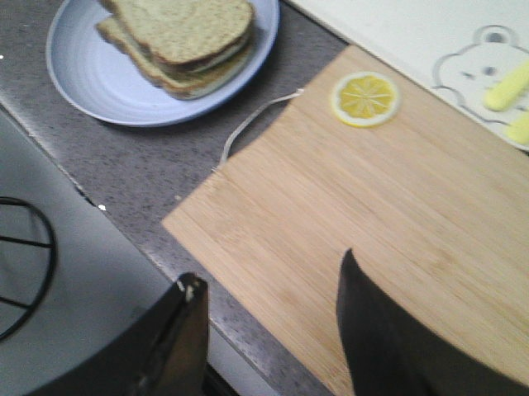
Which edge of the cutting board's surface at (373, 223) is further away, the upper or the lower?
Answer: the upper edge
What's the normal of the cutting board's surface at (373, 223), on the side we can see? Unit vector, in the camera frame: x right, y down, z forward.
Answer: x=-0.08, y=-0.33, z=-0.94
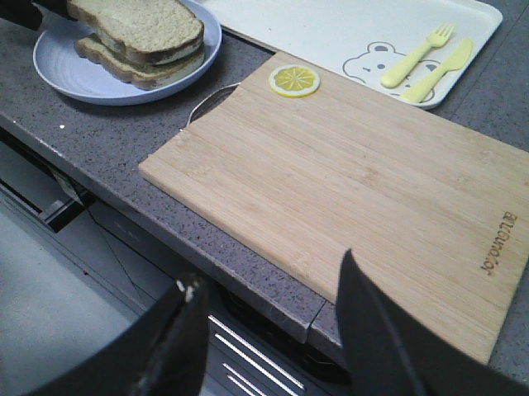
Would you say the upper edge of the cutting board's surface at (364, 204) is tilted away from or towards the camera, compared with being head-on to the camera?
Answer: away from the camera
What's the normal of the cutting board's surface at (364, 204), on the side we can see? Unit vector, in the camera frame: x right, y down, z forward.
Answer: x=-0.01, y=-0.59, z=-0.81
